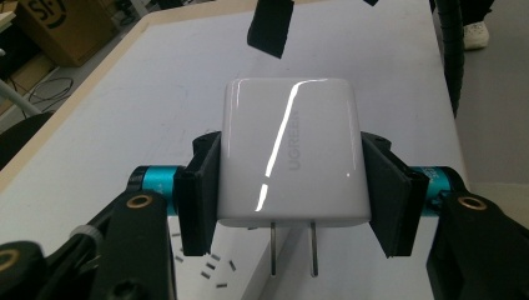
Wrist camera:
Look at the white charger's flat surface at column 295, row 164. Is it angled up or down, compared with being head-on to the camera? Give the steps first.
Normal (right, down, forward): (0.03, -0.36, -0.93)
Result: up
